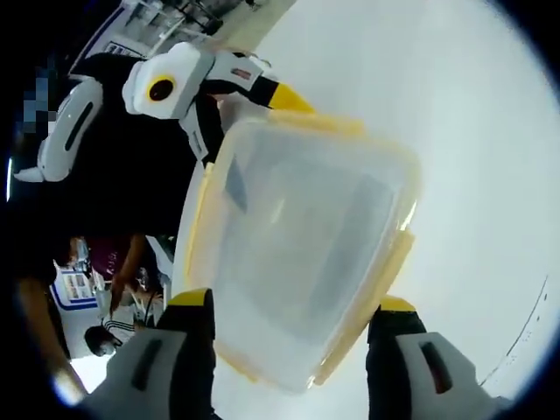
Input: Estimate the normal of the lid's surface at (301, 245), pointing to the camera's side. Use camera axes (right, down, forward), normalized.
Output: [-0.46, -0.07, -0.89]
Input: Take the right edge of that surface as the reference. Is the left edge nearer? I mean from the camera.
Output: no
